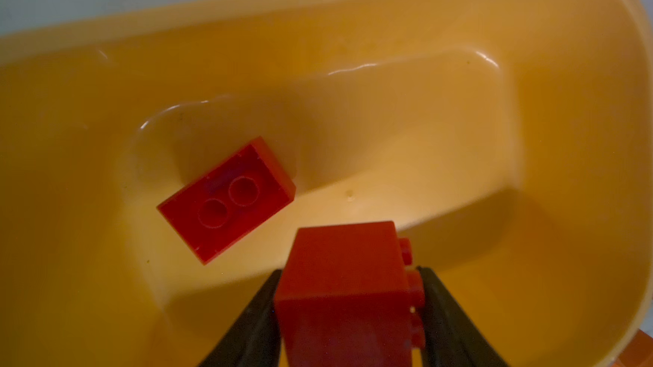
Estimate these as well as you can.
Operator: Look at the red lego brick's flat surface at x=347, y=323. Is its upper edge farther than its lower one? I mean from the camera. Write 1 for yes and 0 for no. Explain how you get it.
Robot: Normal (right, down, forward): x=-0.06, y=0.36, z=-0.93
Result: 0
